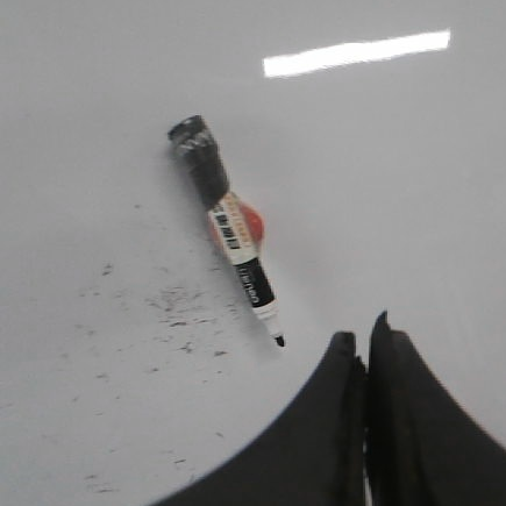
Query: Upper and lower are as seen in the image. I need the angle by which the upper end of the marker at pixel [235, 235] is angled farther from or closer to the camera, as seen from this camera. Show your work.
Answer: Ends: upper [185, 119]; lower [283, 345]
Axis, lower to upper (right, down, forward): x=-0.37, y=-0.89, z=-0.28
Result: Closer to the camera by 15 degrees
